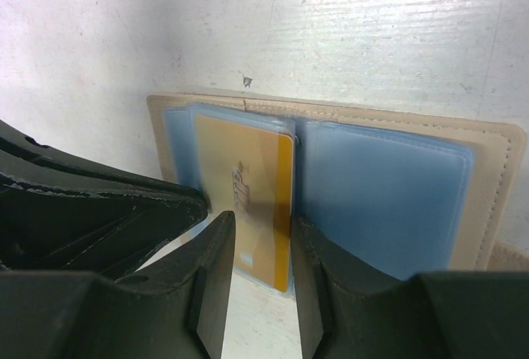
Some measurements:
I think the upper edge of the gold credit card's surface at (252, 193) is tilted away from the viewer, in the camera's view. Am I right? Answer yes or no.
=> No.
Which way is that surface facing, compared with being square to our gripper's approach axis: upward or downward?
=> Up.
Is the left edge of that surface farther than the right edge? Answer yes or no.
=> Yes.
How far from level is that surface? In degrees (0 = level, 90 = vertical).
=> 2 degrees.
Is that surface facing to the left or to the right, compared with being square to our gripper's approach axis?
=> Left.
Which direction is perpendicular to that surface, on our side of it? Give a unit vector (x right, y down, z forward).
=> [-0.57, 0.33, -0.75]
